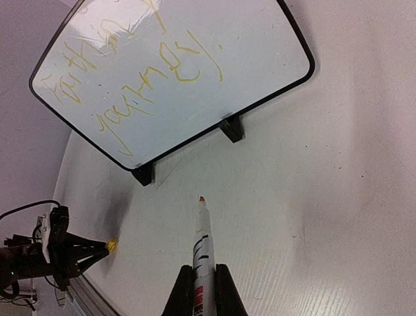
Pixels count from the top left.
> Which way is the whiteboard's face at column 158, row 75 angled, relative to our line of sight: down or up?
down
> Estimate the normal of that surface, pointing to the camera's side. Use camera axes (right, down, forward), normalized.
[-0.06, 0.69, -0.72]
